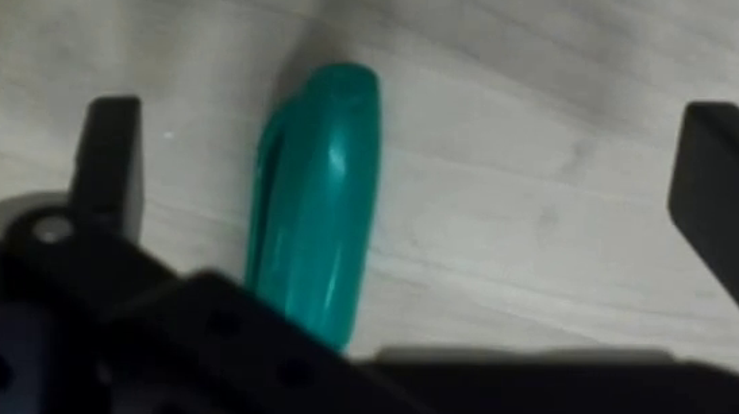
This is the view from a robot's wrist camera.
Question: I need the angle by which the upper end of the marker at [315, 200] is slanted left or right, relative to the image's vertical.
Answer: Right by 6 degrees.

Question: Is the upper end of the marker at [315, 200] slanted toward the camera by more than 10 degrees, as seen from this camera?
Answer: Yes.

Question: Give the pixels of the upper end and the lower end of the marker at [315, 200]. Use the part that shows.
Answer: [329, 60] and [300, 346]

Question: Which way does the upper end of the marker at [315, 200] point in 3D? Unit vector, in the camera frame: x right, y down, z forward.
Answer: (0.12, -0.91, -0.41)

